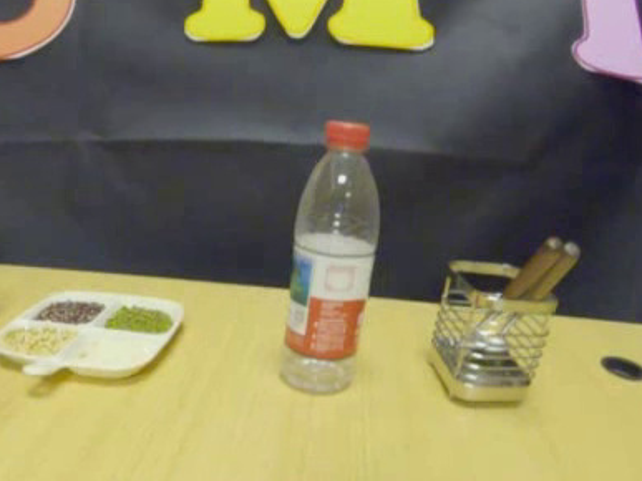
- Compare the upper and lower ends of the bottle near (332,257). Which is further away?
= the lower end
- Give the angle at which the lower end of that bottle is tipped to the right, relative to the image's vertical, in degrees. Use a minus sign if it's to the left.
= -6
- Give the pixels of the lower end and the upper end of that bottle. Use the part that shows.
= (314,392) and (344,121)
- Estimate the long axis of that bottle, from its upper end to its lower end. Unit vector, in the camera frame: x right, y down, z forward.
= (-0.09, 0.99, 0.12)
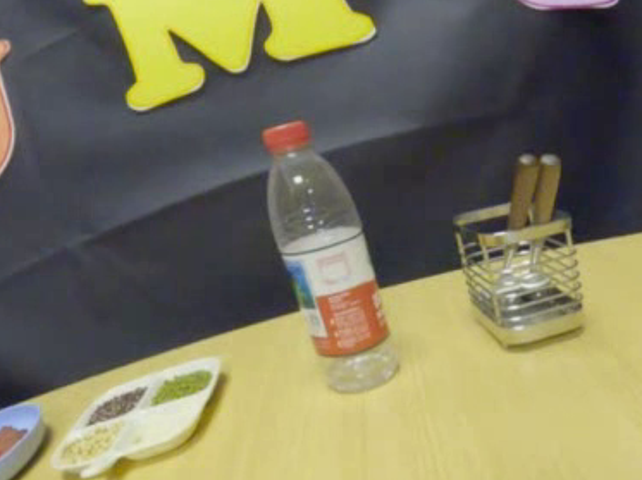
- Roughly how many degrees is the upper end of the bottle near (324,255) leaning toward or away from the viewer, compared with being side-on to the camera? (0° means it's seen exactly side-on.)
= 5° toward the viewer
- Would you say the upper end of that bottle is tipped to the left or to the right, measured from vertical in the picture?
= to the left
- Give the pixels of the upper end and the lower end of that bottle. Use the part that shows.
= (283,124) and (366,389)
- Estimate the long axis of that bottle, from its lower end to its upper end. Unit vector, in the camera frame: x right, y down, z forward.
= (-0.26, -0.96, -0.05)
